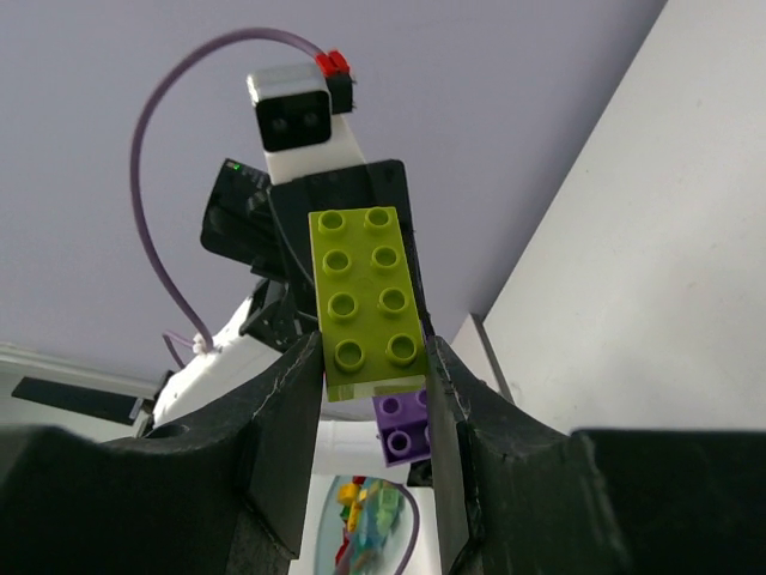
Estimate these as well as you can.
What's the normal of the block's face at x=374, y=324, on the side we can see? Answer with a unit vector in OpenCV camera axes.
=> (0.03, -0.52, -0.85)
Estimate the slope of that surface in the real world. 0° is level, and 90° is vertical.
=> 72°
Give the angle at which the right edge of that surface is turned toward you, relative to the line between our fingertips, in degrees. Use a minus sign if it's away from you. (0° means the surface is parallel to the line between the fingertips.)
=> -3
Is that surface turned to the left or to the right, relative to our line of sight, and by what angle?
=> 1° to the right
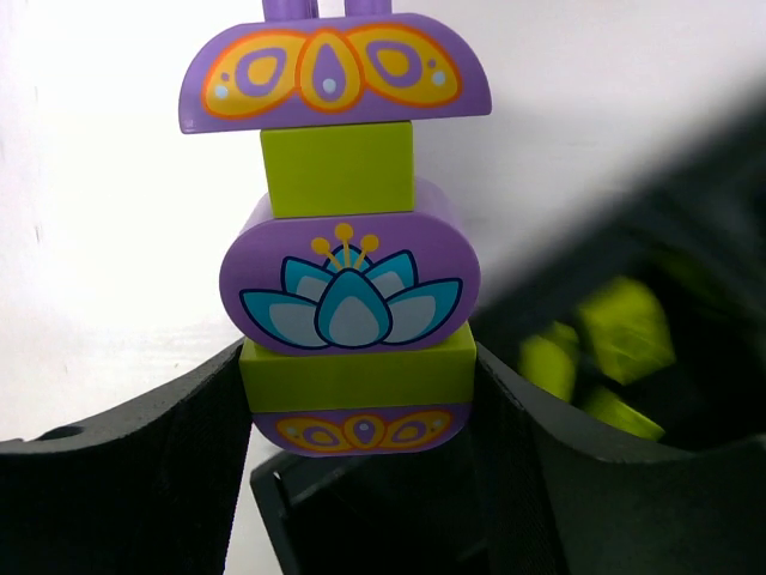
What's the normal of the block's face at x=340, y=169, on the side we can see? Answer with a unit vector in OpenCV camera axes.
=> (0.04, 0.48, -0.88)
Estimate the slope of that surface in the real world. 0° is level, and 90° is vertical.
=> 11°
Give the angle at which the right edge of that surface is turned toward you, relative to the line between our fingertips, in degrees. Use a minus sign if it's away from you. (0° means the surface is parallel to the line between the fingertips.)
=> -3
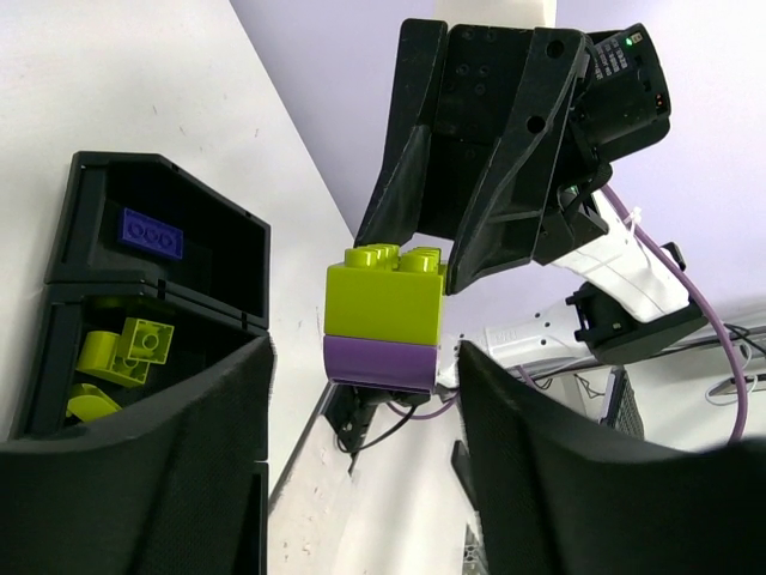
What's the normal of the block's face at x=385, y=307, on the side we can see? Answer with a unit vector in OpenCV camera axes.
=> (-0.14, 0.15, -0.98)
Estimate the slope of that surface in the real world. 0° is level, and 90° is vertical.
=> 76°
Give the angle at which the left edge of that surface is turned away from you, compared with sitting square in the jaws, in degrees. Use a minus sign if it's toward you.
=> 8
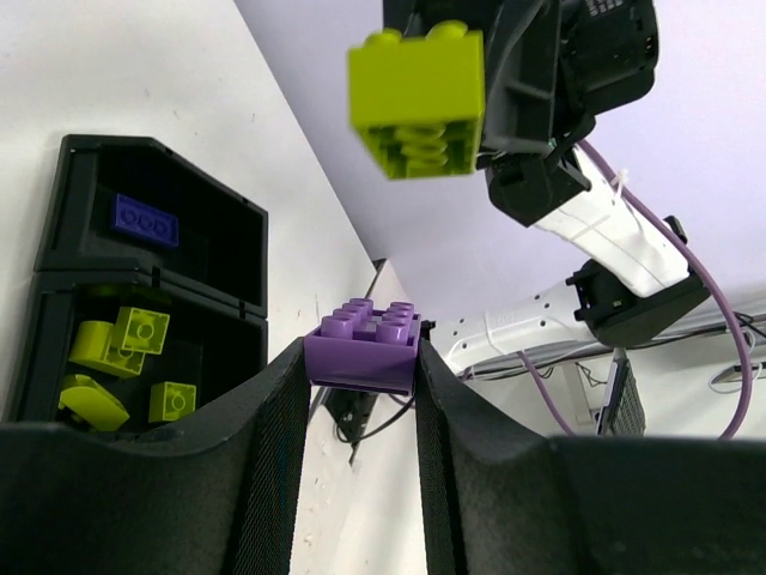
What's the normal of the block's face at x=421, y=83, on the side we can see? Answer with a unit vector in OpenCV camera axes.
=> (-0.06, 0.00, -1.00)
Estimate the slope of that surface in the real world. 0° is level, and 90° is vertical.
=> 70°
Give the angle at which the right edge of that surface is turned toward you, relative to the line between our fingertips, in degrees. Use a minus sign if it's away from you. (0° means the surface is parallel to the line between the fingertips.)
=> 3
